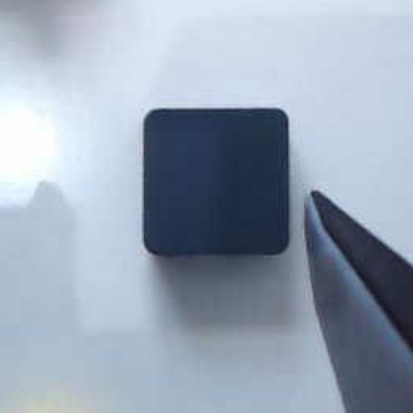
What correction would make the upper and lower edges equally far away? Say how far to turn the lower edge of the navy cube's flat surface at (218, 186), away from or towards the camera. Turn it towards the camera by 5 deg.
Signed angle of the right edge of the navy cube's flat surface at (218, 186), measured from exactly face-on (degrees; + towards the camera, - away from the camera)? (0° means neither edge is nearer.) -2
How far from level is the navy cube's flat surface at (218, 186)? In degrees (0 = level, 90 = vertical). 1 deg.
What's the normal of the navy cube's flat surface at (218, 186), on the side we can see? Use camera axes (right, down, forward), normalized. [0.02, 0.12, -0.99]
